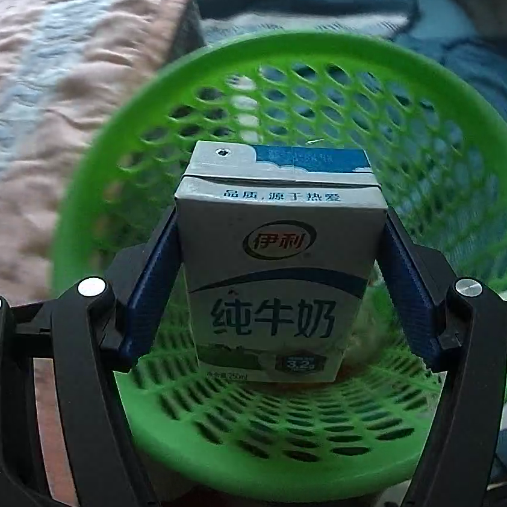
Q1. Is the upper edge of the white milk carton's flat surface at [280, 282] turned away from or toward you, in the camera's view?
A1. toward

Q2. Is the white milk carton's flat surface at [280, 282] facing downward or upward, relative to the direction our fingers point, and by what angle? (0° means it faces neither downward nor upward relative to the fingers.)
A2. down by 4°

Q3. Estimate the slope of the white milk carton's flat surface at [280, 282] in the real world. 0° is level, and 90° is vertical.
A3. 59°

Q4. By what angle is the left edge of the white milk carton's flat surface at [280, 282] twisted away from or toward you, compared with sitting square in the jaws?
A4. 0°

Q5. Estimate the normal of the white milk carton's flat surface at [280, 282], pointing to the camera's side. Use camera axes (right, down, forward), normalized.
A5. [-0.06, 0.64, -0.76]

